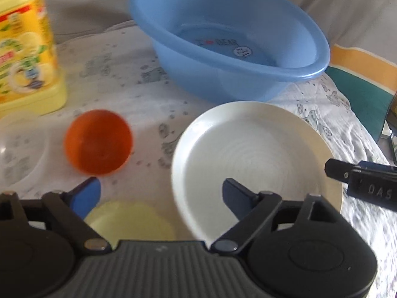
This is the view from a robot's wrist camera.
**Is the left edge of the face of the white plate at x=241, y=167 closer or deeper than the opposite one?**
Closer

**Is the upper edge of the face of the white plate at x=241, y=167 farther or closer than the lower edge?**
Farther

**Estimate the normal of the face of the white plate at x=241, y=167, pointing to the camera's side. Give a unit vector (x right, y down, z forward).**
(0.13, -0.53, -0.84)

